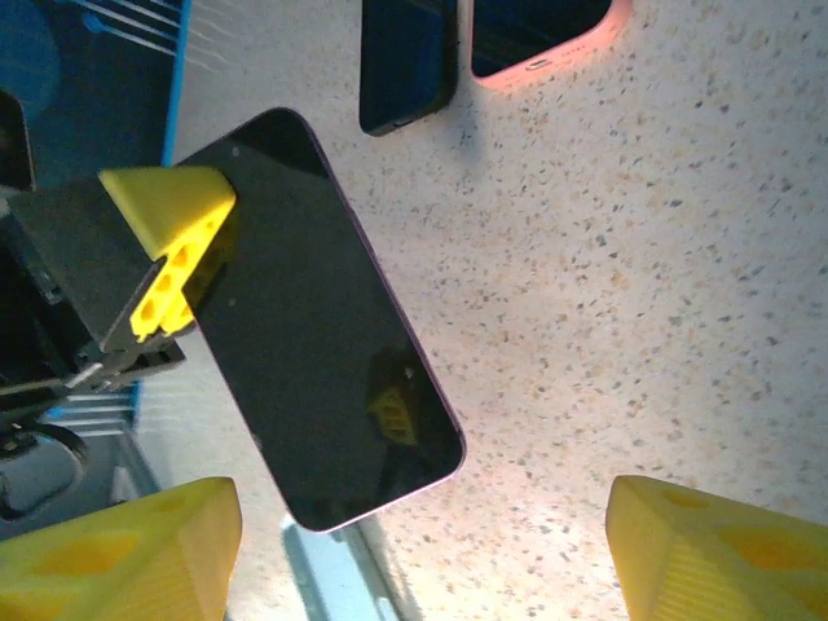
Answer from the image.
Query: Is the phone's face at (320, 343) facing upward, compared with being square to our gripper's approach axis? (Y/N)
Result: Y
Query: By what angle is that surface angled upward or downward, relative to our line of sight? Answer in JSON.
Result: {"direction": "down", "degrees": 3}
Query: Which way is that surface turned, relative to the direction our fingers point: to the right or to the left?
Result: left
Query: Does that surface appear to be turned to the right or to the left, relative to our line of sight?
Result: left
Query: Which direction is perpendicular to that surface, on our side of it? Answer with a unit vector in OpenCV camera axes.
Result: [-0.18, -0.01, -0.98]
